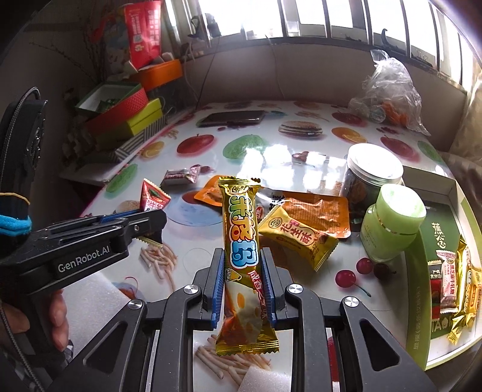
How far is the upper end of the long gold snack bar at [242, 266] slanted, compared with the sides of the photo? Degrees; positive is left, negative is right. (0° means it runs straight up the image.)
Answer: 3
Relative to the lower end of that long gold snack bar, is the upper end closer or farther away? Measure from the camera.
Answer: Farther away
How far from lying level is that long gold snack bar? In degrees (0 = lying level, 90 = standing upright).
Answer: 8 degrees
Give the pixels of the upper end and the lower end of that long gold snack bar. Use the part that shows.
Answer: [237, 176] and [247, 355]
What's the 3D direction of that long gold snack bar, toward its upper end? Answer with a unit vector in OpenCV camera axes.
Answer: x=-0.05, y=-0.78, z=0.63
